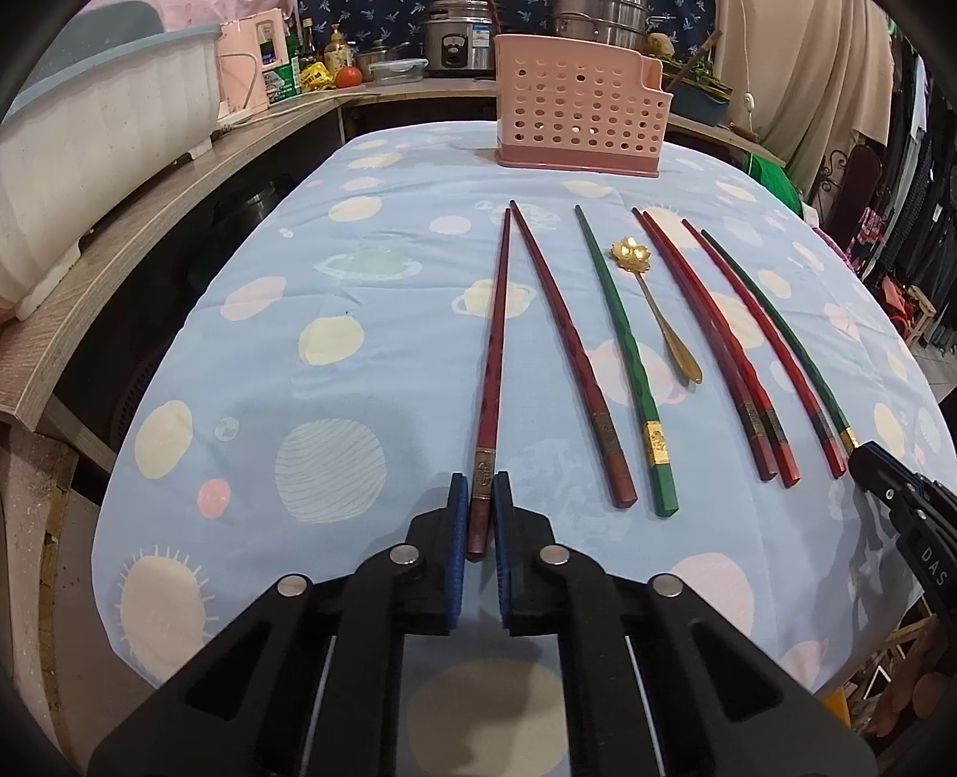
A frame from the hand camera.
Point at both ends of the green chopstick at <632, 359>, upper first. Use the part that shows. <576, 206> and <668, 517>
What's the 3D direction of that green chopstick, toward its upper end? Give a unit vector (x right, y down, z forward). (0.04, -0.80, 0.60)
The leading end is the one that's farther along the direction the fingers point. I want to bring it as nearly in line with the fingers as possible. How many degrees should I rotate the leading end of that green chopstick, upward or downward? Turn it 38° down
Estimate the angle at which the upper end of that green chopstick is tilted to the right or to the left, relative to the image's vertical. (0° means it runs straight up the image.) 17° left
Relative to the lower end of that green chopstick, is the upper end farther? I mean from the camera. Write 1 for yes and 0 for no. 1
